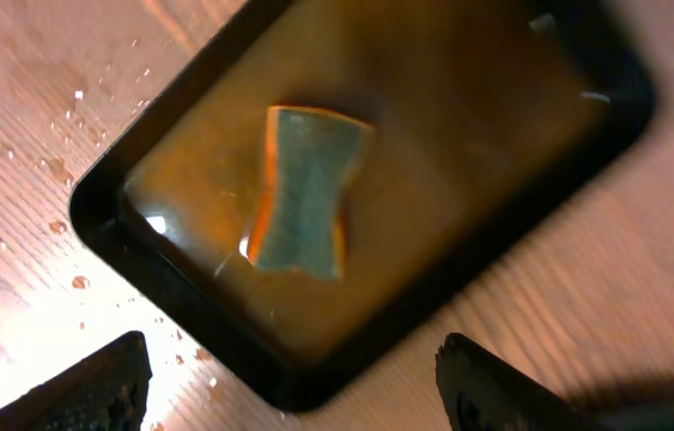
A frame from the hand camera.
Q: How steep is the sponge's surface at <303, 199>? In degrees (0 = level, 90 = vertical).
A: 5°.
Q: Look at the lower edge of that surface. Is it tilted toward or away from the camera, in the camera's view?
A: Away from the camera.
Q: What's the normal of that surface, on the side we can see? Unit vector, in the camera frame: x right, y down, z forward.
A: x=0.15, y=0.32, z=-0.94
